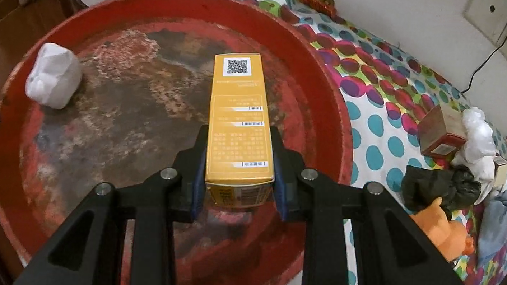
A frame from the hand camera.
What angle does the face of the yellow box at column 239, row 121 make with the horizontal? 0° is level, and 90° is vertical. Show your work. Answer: Normal (right, down, forward): (0.01, -0.47, -0.88)
Up: (0.15, -0.42, -0.90)
Result: 9 deg
